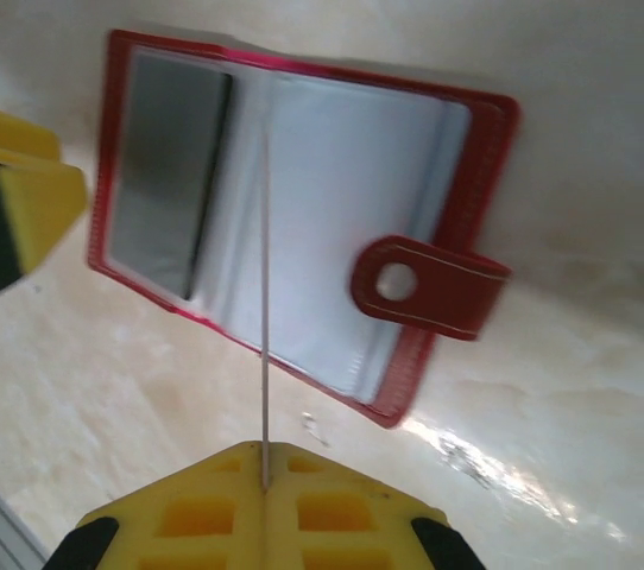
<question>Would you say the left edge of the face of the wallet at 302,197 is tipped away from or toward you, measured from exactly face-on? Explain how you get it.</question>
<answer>Normal (right, down, forward): (-0.43, 0.14, -0.89)
Result: away</answer>
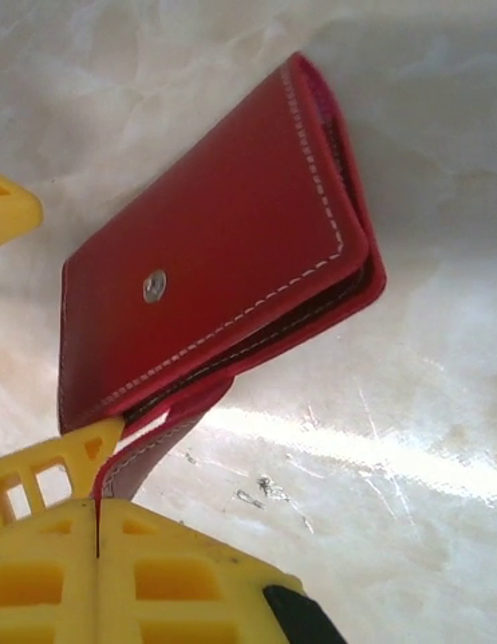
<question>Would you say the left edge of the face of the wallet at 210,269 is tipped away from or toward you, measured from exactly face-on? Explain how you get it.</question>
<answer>Normal (right, down, forward): (-0.66, -0.32, -0.68)
Result: away</answer>
